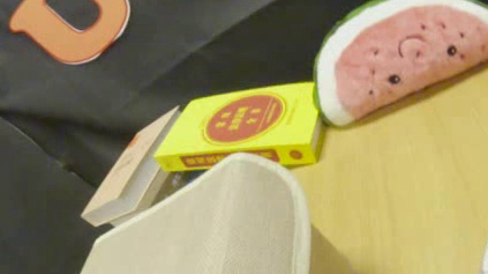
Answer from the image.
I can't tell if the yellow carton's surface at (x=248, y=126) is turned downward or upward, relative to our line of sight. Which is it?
Upward.

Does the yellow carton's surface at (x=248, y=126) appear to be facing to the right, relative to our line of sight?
No.

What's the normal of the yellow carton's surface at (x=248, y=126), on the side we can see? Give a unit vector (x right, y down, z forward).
x=-0.37, y=-0.72, z=-0.59

